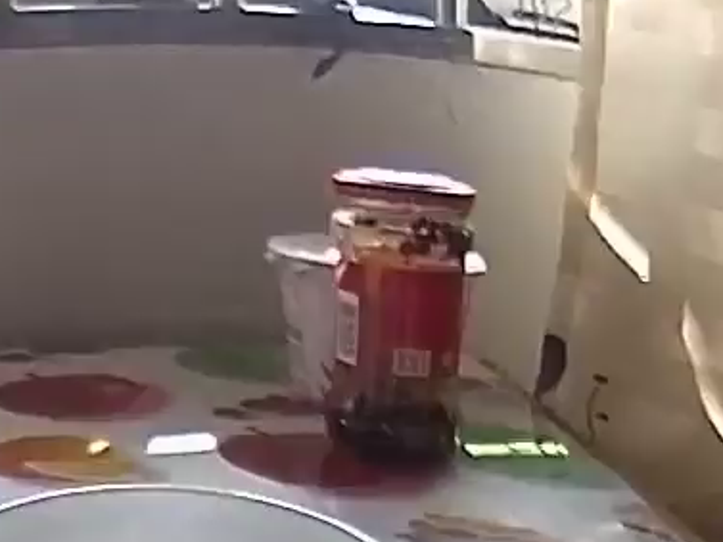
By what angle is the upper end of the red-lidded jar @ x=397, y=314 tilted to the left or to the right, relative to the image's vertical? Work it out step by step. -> Ends: upper x=397, y=169; lower x=392, y=461
Result: To the right by 1°.
